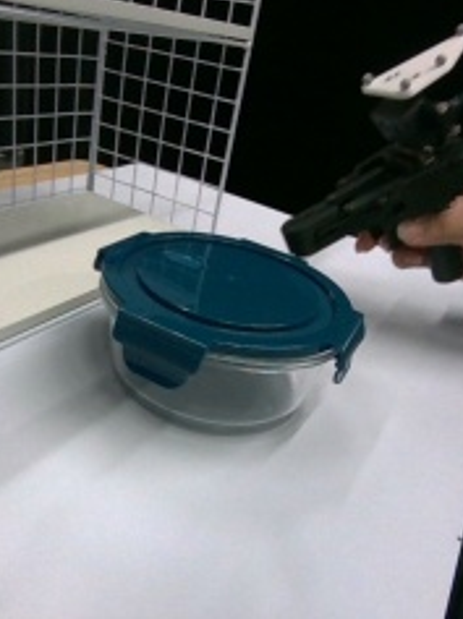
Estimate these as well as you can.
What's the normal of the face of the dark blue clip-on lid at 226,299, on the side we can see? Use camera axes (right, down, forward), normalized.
(0.22, -0.86, -0.46)
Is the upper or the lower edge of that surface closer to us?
lower
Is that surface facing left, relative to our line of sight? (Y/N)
N
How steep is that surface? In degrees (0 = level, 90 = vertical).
1 degree
